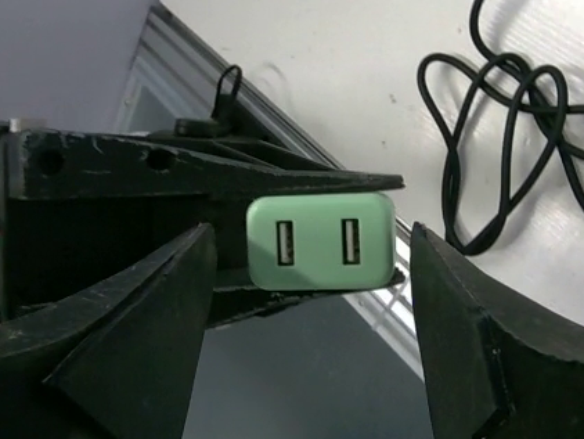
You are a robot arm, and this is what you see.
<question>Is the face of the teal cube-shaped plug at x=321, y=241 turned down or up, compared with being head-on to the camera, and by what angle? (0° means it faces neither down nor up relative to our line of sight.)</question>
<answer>Down by 8°</answer>
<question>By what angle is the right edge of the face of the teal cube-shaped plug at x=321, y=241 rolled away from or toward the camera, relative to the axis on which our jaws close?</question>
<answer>Toward by 12°</answer>
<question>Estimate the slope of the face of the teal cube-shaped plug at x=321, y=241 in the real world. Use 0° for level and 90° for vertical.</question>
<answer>27°</answer>
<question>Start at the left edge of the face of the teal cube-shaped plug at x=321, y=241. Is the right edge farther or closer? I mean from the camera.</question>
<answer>Closer</answer>
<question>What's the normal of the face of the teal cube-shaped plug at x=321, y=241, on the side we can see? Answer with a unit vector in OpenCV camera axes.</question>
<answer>[-0.28, 0.09, -0.95]</answer>
